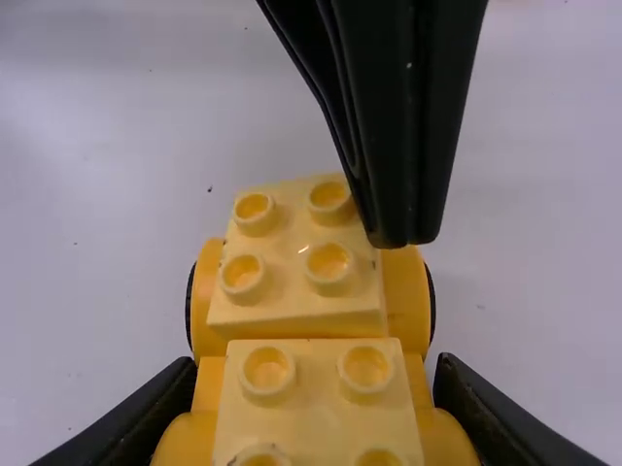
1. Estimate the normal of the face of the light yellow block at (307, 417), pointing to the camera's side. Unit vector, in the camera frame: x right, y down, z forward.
x=-0.02, y=-0.71, z=-0.71
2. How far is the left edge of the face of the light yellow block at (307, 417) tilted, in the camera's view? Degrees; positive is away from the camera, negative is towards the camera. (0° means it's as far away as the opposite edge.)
2
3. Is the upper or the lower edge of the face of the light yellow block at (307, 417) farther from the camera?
Upper.
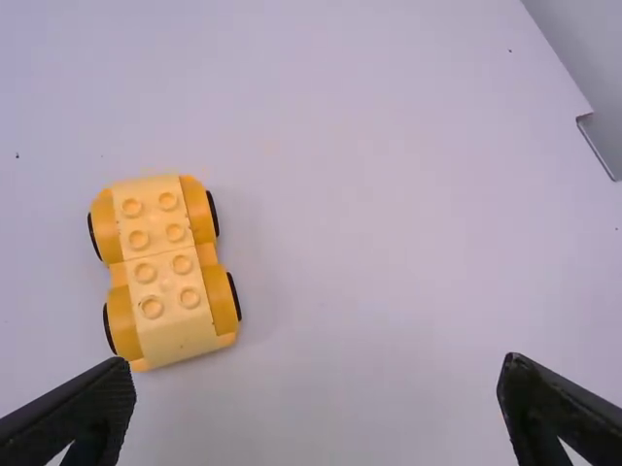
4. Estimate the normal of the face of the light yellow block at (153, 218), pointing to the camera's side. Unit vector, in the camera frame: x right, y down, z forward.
x=0.22, y=-0.35, z=-0.91
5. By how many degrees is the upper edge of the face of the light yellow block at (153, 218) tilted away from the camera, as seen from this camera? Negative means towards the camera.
23
